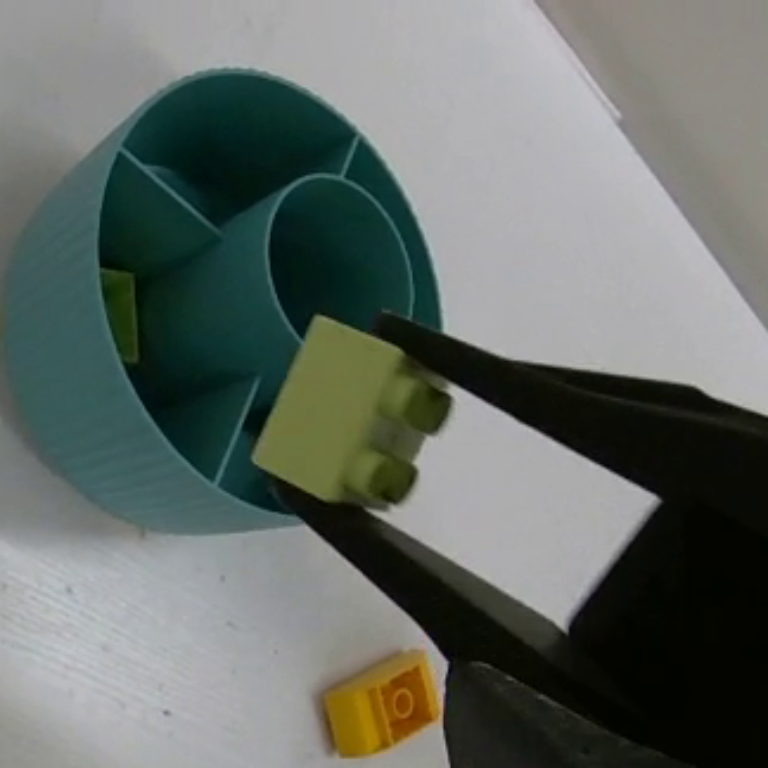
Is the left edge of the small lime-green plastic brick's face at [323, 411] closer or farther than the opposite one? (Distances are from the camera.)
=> Farther.
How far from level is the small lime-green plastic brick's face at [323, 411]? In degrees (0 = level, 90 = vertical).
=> 68 degrees.
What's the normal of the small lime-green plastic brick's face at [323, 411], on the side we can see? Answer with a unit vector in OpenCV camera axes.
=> [-0.38, -0.22, -0.90]
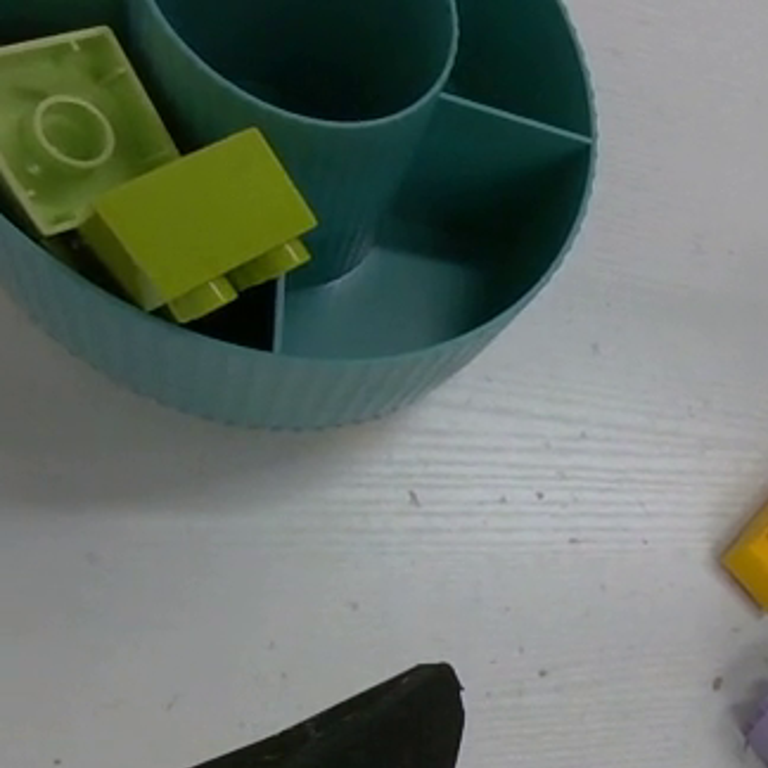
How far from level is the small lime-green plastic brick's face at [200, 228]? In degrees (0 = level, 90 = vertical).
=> 19 degrees.
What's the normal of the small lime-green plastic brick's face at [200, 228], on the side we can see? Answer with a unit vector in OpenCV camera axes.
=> [0.25, 0.05, -0.97]
